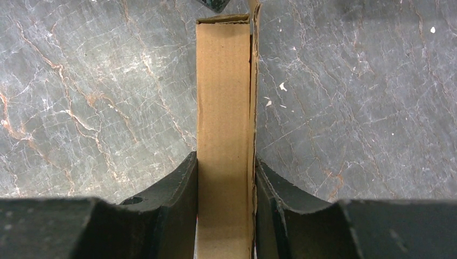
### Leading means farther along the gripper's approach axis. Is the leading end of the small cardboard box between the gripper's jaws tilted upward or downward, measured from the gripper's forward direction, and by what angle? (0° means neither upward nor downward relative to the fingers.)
41° up

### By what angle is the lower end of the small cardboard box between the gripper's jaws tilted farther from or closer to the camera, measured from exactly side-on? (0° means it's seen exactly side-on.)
2° farther

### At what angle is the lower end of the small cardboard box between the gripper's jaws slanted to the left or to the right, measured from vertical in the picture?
0°

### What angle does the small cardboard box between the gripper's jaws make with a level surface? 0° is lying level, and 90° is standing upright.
3°

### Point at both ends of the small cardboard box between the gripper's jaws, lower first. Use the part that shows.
x=225, y=258 and x=226, y=0

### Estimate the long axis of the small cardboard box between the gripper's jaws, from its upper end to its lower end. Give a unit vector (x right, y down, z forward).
[0.00, 1.00, 0.02]

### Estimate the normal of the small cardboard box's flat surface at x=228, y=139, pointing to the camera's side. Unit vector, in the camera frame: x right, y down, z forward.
[0.00, 0.03, -1.00]

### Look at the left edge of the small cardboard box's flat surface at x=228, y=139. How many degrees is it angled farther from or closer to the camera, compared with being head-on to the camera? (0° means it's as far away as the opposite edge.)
0°

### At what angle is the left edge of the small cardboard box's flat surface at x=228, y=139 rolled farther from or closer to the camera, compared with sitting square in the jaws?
0°

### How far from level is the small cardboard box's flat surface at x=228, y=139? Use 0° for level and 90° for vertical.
7°

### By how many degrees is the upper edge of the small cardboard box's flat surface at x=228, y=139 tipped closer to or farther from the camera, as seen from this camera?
4° closer

